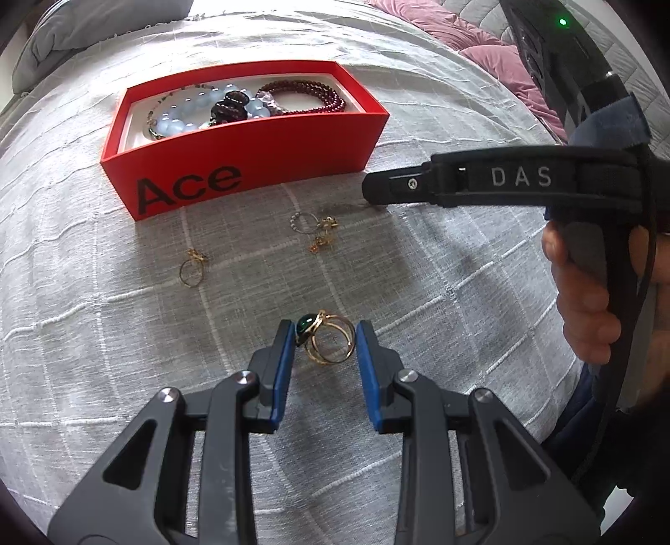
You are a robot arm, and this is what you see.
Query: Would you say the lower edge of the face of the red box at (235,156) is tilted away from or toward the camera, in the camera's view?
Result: away from the camera
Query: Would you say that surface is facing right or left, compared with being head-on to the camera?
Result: right
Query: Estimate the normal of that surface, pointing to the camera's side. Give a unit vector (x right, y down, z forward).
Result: (0.38, 0.88, -0.27)
